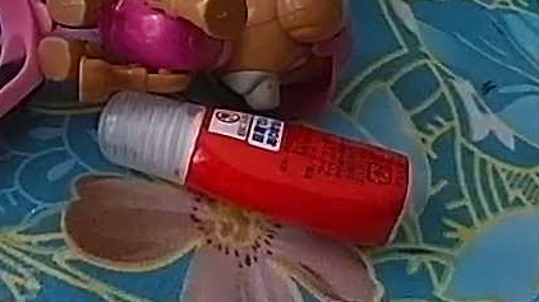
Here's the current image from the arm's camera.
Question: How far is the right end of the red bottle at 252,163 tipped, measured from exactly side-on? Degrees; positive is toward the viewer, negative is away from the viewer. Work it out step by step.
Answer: Ends: right 404,208; left 99,118
Axis, left to right (right, down, forward): [0.96, 0.28, -0.04]
Result: 3

